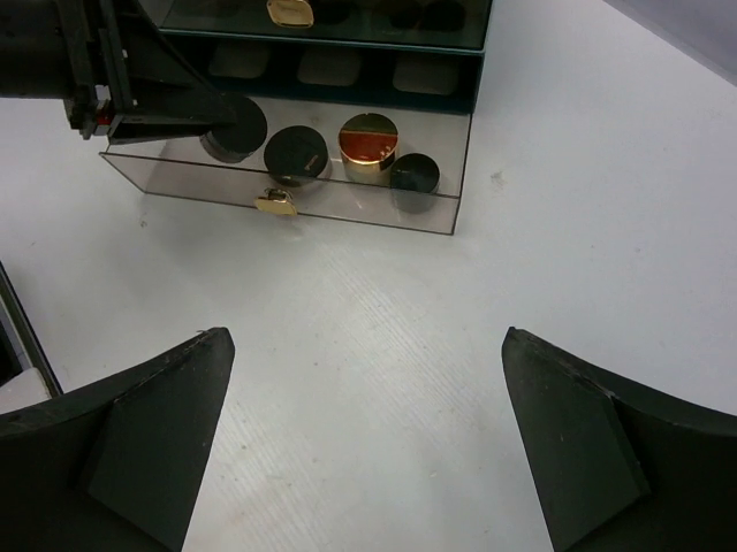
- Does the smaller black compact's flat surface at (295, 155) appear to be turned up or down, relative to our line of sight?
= up
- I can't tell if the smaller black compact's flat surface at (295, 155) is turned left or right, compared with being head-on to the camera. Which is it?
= left
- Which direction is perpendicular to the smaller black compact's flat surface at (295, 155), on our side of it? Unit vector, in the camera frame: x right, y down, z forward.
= (-0.08, -0.33, -0.94)
